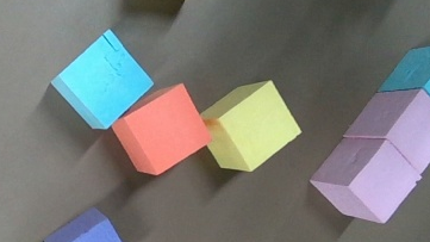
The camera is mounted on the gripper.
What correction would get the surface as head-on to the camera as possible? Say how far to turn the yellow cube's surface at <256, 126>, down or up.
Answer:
Turn it 1 deg down
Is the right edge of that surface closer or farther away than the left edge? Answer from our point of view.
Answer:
Farther away
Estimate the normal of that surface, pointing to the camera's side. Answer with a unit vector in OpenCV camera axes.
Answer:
[0.45, -0.03, -0.89]
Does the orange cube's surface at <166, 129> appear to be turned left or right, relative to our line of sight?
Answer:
Right
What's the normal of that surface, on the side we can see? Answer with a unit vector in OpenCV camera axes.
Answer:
[0.45, -0.03, -0.89]
